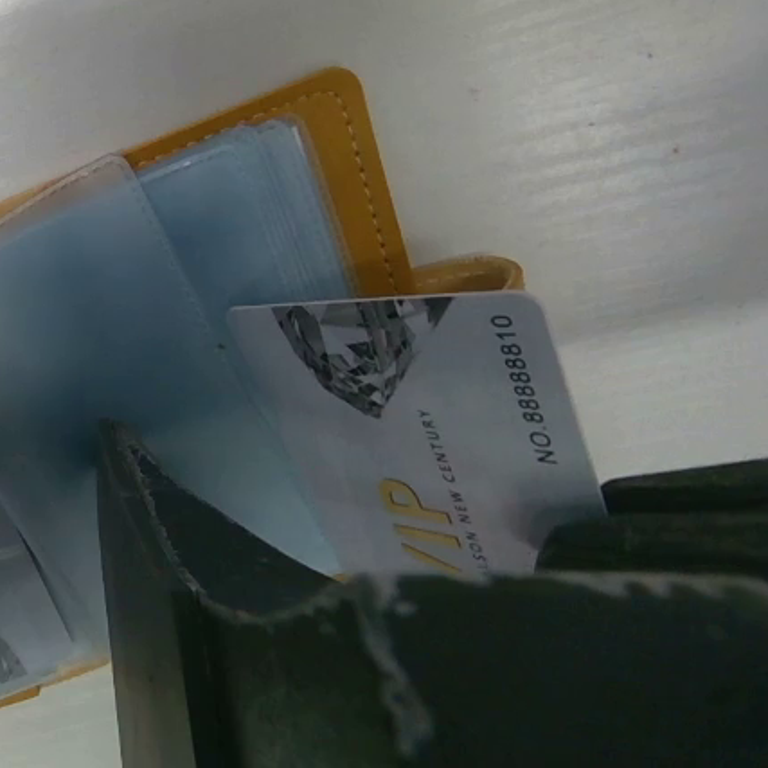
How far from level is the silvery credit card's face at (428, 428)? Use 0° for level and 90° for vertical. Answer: 56 degrees
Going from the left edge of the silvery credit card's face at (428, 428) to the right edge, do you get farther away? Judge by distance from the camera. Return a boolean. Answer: False
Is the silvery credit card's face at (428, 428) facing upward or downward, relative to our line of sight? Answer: Downward
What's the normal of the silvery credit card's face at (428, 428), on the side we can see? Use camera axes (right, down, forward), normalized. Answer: (-0.53, 0.53, -0.66)
